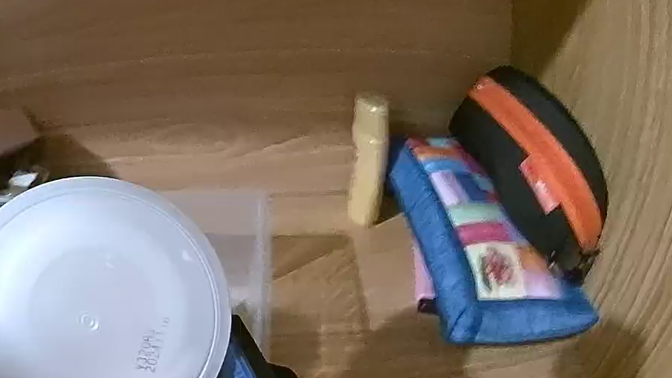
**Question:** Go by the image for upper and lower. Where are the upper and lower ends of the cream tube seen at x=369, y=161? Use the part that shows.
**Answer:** x=372, y=95 and x=362, y=227

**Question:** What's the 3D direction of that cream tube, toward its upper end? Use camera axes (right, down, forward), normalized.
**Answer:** x=0.05, y=-0.84, z=-0.54

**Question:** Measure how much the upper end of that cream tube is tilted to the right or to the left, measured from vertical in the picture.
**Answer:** 4 deg to the right

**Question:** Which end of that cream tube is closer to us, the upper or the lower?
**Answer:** The upper end

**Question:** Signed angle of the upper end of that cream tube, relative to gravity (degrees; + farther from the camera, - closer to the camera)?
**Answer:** -2

